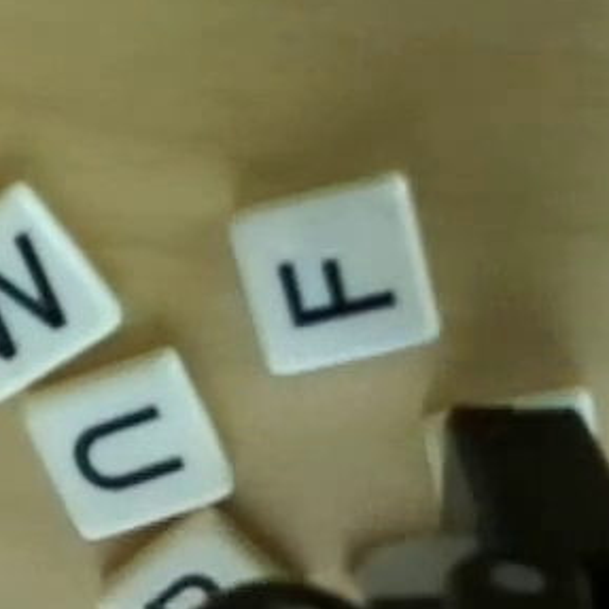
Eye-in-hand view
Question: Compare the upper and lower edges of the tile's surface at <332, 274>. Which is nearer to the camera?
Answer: Upper

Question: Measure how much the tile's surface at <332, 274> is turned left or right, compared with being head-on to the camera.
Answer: Right by 2 deg

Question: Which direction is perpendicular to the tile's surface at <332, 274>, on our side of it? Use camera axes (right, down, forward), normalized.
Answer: (0.01, 0.41, -0.91)

